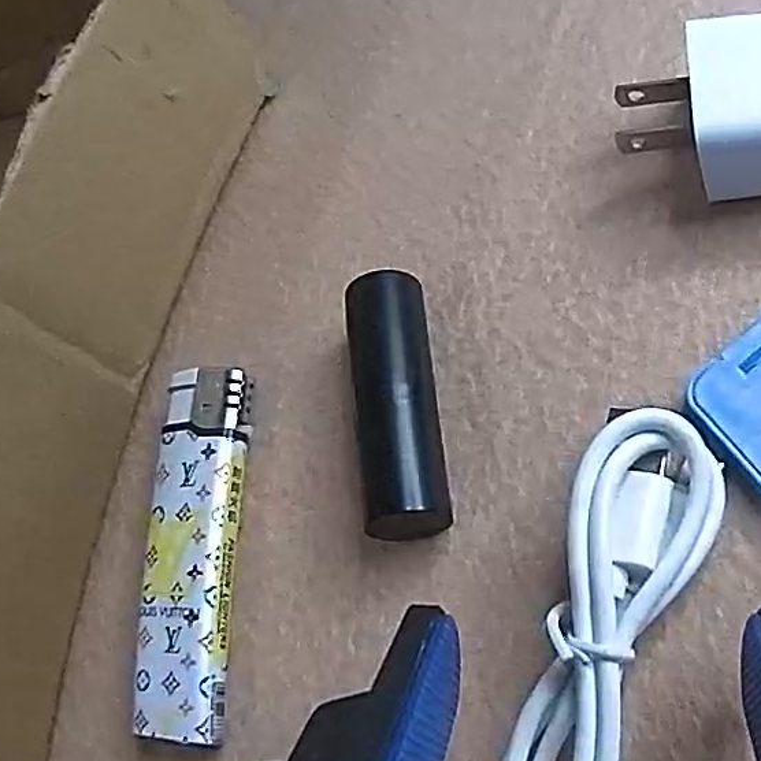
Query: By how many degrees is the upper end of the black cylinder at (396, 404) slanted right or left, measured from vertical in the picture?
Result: 6 degrees left
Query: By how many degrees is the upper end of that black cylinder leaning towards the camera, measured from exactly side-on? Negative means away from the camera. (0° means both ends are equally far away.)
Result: -26
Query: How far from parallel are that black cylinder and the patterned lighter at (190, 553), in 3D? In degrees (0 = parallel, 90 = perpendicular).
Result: 10 degrees
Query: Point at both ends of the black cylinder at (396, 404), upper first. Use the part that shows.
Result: (382, 269) and (413, 539)
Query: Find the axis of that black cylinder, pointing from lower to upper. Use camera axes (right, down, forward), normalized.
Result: x=-0.09, y=-0.89, z=0.45
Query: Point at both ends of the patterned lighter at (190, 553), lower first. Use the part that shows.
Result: (181, 743) and (212, 364)
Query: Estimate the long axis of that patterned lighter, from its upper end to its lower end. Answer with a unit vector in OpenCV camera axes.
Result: x=-0.06, y=0.92, z=-0.39
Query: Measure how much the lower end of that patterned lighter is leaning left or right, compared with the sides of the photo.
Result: 5 degrees left
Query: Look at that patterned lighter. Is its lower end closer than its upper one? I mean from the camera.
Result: Yes
